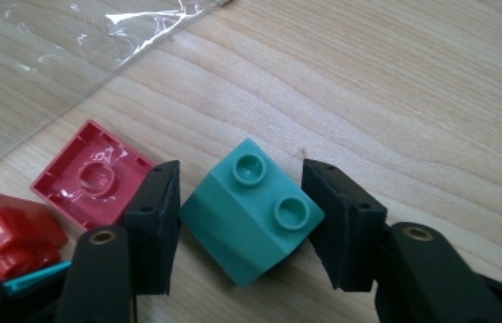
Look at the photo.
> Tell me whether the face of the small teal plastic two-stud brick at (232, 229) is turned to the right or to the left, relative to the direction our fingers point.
left
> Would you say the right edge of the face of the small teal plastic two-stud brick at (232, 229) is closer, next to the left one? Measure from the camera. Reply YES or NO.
YES
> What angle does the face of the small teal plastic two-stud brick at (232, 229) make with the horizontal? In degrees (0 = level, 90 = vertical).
38 deg
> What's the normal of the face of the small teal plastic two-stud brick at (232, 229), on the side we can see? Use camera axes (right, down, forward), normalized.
x=-0.36, y=0.17, z=-0.92
